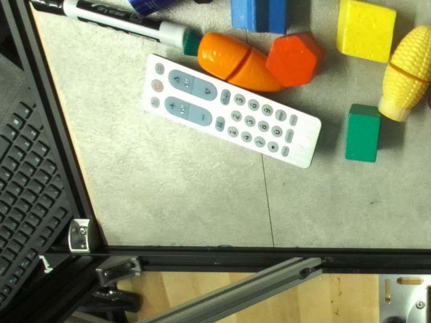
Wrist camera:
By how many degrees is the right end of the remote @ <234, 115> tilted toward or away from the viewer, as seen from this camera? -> Toward by 15°
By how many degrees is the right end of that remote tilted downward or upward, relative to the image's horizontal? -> Down by 22°
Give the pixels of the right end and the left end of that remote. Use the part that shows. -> <315, 148> and <141, 78>
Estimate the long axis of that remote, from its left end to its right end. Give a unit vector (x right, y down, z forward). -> (0.90, 0.34, -0.25)
